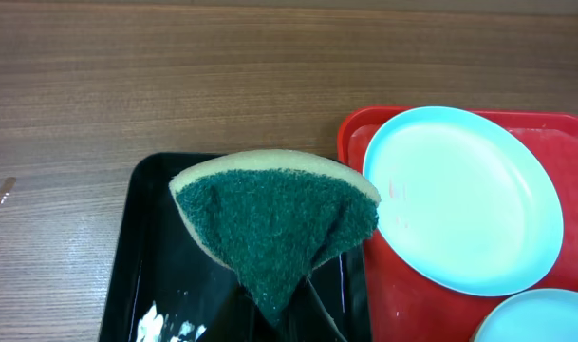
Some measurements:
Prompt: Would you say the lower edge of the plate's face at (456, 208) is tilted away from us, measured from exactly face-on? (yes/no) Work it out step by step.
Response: Normal (right, down, forward): x=0.08, y=-0.40, z=-0.91
Result: no

